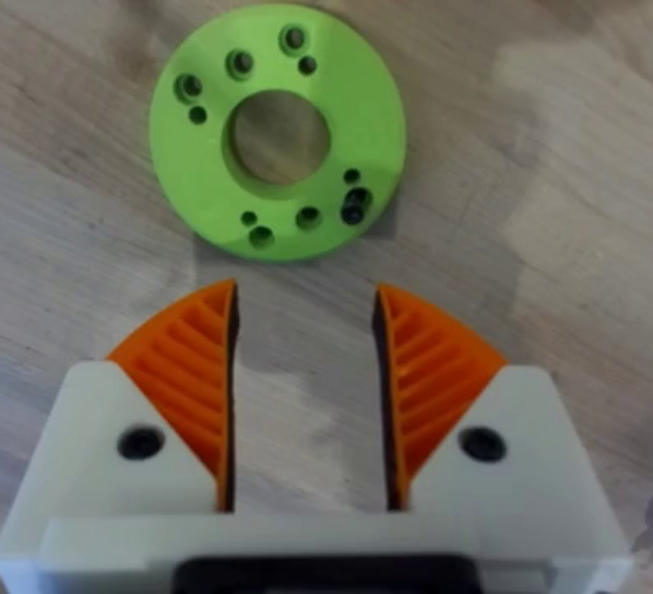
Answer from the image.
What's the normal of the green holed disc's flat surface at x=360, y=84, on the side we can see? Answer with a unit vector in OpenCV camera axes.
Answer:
[0.03, 0.44, -0.90]
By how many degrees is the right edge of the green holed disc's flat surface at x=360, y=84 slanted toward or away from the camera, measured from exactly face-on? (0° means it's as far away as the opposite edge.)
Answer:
5 deg away
